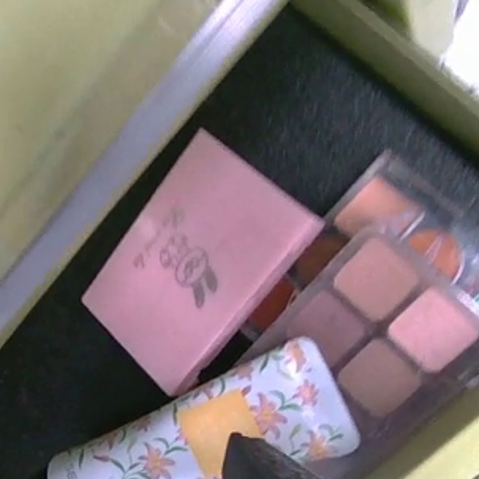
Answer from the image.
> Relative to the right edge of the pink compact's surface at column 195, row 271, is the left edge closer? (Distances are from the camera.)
nope
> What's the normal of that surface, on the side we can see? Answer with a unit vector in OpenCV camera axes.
[-0.38, -0.16, -0.91]
